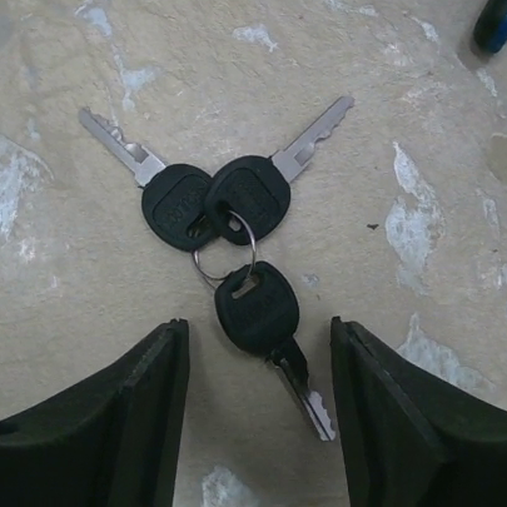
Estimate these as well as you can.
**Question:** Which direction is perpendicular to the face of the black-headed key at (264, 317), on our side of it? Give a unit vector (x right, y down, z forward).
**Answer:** x=0.07, y=-0.16, z=-0.99

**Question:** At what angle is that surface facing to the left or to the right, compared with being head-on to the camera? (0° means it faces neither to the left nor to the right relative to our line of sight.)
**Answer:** 5° right

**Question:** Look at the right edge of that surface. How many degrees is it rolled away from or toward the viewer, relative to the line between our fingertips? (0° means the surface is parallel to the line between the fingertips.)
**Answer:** 5° away

